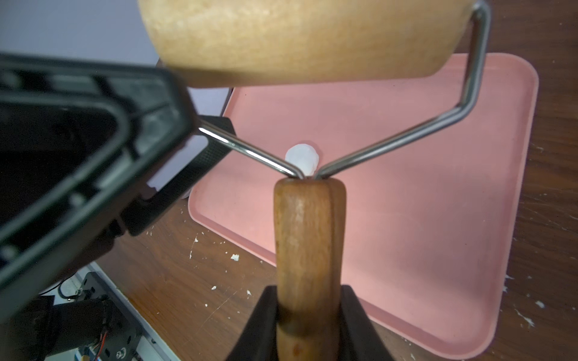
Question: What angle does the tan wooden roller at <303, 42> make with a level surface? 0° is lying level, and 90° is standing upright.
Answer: 19°.

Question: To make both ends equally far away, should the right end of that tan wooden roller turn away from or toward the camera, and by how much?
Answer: Turn it 4° away from the camera.

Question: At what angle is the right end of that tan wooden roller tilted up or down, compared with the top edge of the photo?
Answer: 2° up.

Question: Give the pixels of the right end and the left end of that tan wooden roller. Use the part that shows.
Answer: <463, 37> and <152, 48>

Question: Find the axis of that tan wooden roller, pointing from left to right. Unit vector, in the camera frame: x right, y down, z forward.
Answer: (0.99, 0.01, -0.12)

